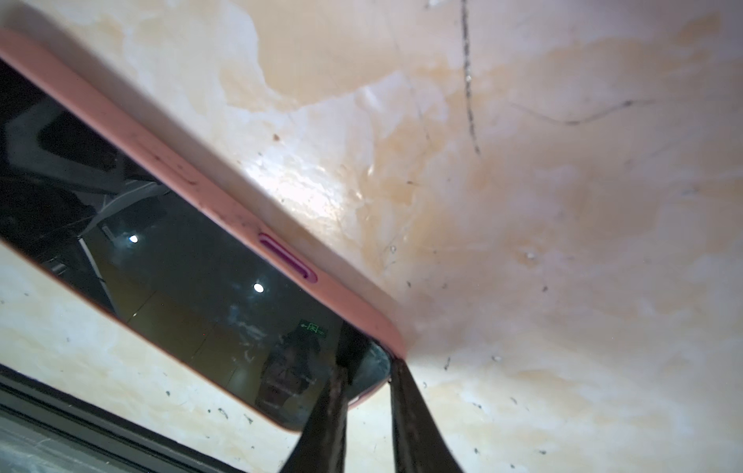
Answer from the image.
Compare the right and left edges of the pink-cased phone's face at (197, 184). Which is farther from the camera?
Right.

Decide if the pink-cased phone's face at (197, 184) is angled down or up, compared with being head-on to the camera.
Up.

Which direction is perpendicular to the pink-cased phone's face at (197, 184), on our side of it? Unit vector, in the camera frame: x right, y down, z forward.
x=0.62, y=-0.61, z=-0.50

